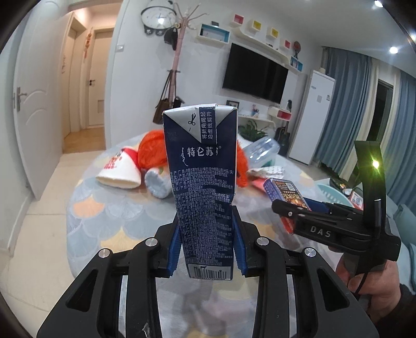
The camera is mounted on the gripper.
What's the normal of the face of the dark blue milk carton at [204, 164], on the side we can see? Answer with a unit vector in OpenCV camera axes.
(-0.03, 0.27, -0.96)
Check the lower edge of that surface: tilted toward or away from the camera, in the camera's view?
Away from the camera
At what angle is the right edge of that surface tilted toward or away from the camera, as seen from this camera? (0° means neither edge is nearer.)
3° toward the camera
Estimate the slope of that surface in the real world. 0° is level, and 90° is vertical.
76°
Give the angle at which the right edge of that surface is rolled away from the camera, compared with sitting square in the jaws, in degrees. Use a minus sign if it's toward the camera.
-2
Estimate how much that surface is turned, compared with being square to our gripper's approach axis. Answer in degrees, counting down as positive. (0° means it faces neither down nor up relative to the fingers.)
1
